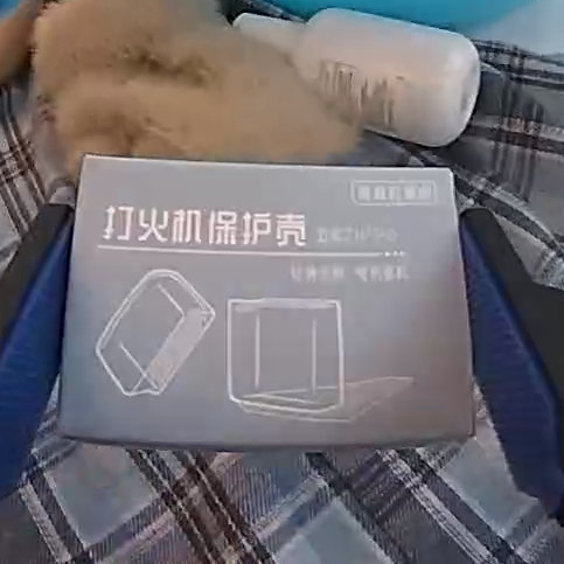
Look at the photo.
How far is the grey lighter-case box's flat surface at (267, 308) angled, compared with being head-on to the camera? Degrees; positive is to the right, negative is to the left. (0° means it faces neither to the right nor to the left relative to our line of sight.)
4
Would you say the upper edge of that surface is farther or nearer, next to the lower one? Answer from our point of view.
farther
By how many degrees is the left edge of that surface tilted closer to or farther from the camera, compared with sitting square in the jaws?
3° closer to the camera
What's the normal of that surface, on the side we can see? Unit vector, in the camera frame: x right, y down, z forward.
[0.09, -0.26, -0.96]
